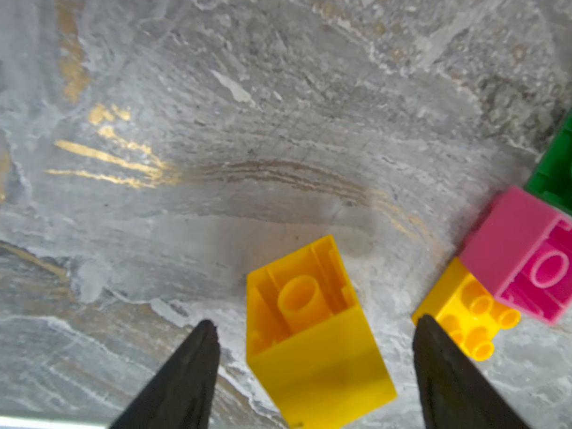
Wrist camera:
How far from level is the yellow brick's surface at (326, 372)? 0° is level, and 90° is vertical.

5 degrees.

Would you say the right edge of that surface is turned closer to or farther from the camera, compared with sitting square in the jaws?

Farther from the camera.

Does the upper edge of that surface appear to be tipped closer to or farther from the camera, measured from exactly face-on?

Closer to the camera.

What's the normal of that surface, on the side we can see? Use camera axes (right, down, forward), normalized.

x=0.09, y=0.42, z=-0.90

